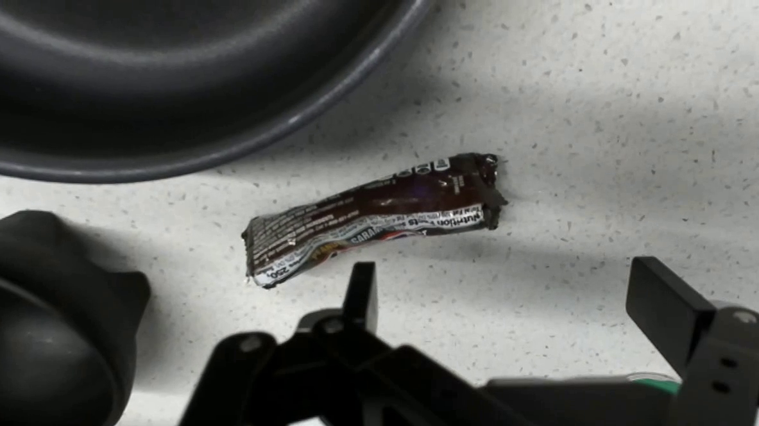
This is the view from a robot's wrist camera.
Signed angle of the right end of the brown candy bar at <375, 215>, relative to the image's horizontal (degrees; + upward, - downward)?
16
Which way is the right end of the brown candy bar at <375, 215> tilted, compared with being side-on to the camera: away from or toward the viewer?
Toward.
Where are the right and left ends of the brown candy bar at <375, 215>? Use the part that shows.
<503, 178> and <241, 254>
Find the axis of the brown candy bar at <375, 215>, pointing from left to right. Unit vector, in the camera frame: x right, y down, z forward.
(0.95, -0.28, -0.17)
